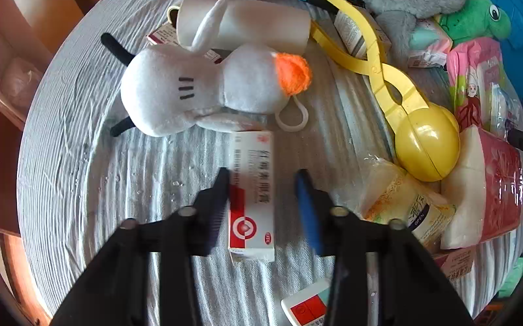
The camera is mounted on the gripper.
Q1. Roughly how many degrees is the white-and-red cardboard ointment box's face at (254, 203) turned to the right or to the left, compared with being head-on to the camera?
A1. right by 1 degree

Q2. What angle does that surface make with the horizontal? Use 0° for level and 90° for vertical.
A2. 7 degrees

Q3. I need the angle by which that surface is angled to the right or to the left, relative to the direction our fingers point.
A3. right by 3 degrees

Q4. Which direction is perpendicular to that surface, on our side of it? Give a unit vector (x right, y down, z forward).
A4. x=0.05, y=-0.32, z=-0.95

